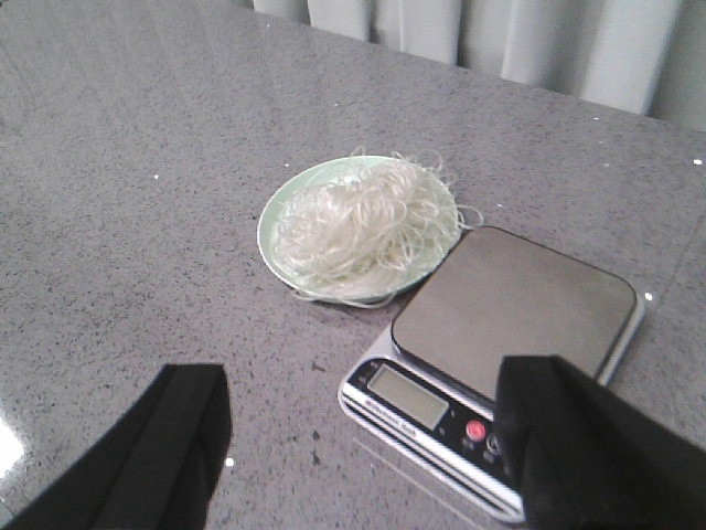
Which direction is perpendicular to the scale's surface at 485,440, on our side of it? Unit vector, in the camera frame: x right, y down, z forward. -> [-0.18, -0.57, -0.80]
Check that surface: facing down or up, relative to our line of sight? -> up
